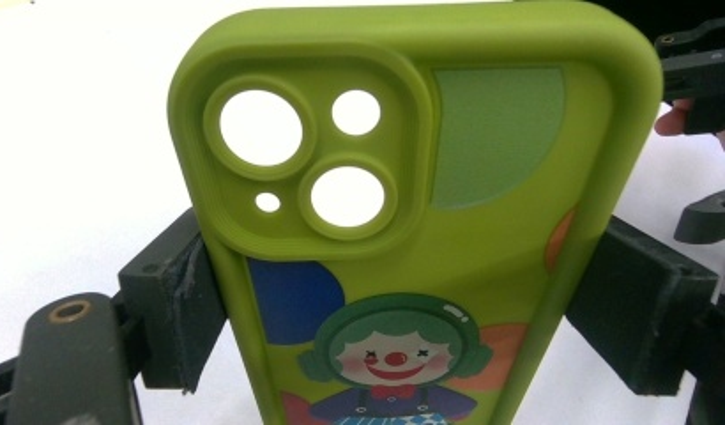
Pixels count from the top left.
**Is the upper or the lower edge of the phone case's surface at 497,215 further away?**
The lower edge.

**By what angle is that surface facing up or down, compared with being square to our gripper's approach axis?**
13 deg down.

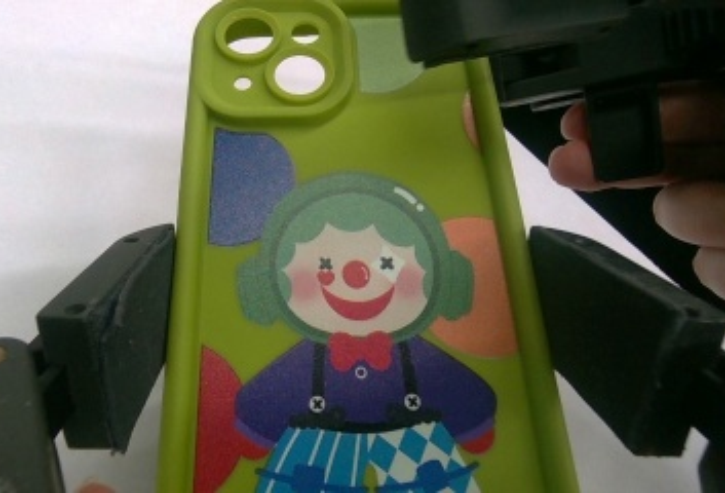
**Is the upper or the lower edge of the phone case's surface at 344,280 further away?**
The upper edge.

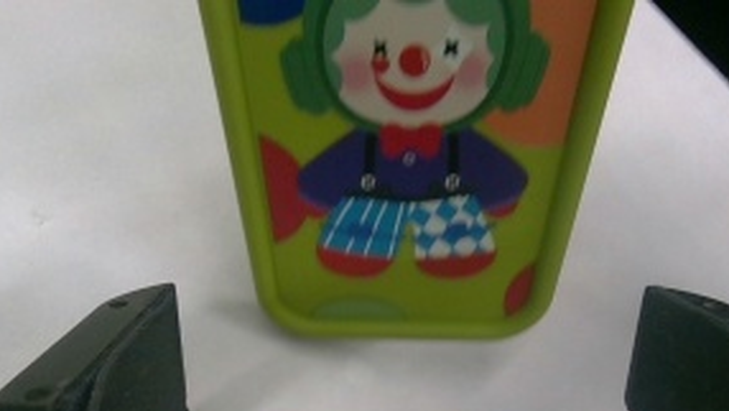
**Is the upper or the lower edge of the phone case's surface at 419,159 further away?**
The lower edge.

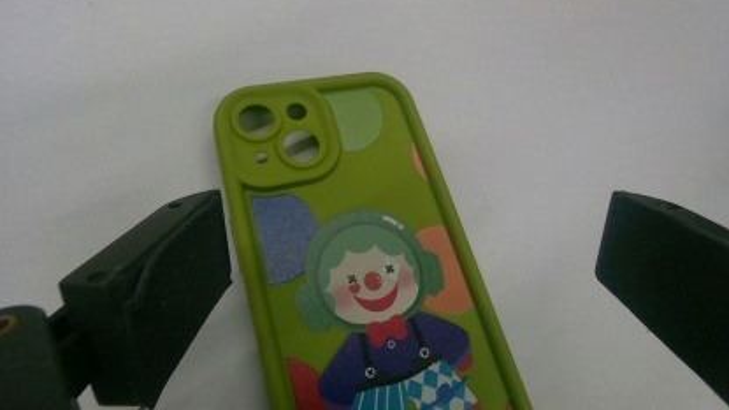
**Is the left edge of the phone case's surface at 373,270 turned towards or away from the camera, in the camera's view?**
Towards the camera.

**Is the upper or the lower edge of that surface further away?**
The upper edge.

